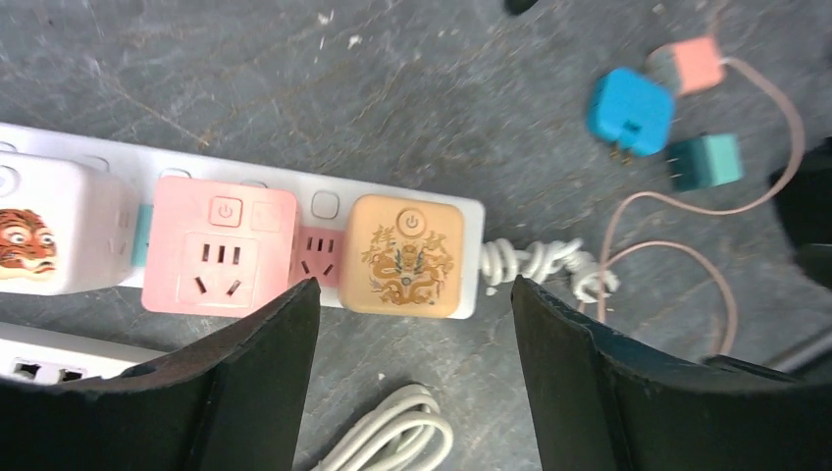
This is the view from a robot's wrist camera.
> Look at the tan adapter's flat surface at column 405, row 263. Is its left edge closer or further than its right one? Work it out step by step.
Normal (right, down, forward): (0.21, -0.14, -0.97)
Result: Closer
